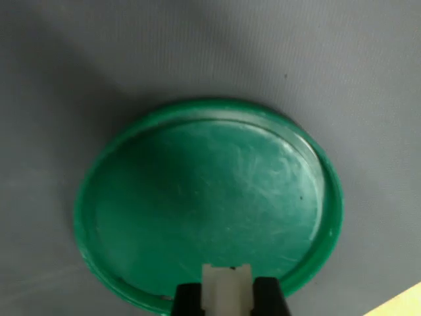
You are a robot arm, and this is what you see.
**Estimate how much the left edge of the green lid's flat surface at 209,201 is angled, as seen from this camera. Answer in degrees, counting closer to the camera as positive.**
6

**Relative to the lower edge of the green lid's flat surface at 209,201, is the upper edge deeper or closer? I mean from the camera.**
closer

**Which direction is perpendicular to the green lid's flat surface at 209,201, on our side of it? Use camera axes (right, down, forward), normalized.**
x=0.08, y=0.47, z=-0.88

